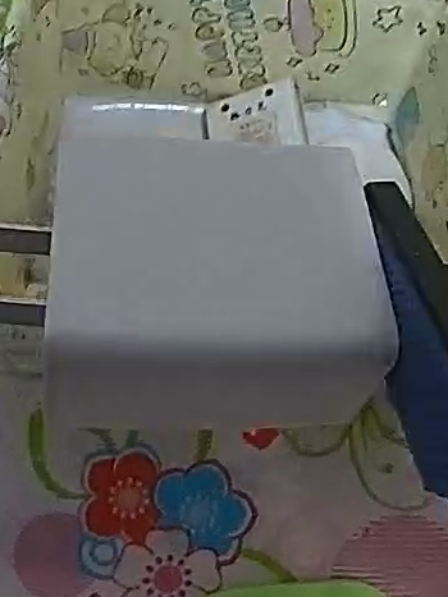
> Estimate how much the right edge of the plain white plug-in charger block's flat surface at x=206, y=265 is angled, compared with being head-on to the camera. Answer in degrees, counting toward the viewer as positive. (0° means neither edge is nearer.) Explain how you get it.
Normal (right, down, forward): [0.10, -0.42, -0.90]
Result: -6
